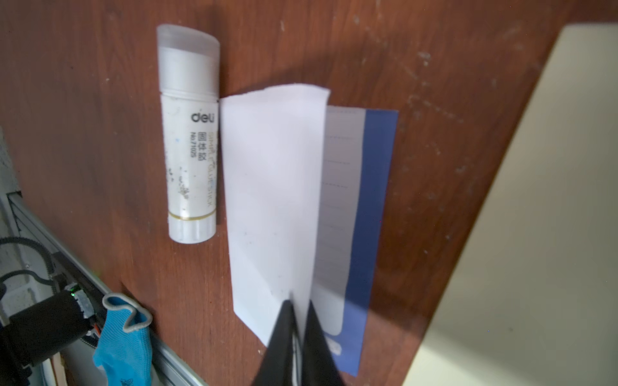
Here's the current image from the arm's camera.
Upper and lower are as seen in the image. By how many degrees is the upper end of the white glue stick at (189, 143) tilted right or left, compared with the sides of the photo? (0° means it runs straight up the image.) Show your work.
Ends: upper (185, 27); lower (192, 243)
Result: 2° left.
